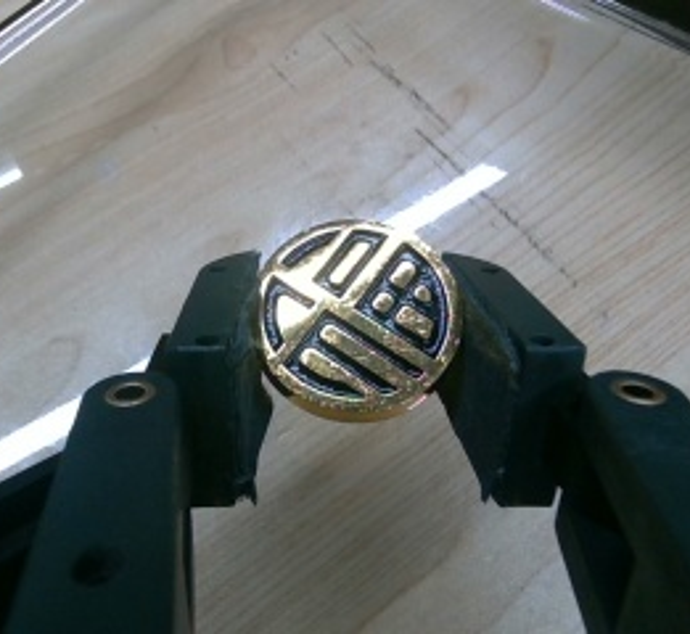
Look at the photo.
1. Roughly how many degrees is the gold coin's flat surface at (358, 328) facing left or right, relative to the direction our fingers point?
0°
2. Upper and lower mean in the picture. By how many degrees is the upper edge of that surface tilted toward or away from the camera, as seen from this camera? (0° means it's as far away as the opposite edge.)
away from the camera by 20°
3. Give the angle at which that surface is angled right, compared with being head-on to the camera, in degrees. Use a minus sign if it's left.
5
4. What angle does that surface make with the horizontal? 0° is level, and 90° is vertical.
4°
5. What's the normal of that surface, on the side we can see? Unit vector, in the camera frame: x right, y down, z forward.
[0.06, -0.36, -0.93]
